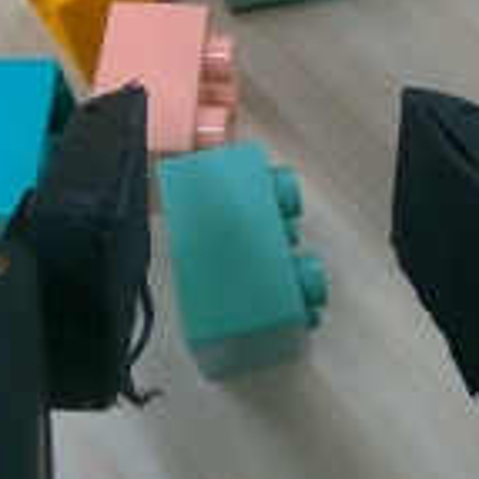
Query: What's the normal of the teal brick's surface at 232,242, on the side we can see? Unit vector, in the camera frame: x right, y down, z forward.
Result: x=-0.03, y=-0.29, z=-0.96
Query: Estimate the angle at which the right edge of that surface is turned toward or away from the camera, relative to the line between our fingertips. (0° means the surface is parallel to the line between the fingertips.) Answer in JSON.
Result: {"direction": "toward", "degrees": 4}
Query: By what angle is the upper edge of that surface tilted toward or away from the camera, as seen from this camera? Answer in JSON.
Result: {"direction": "away", "degrees": 16}
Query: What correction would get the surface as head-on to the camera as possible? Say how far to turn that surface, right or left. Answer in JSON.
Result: {"turn": "right", "degrees": 2}
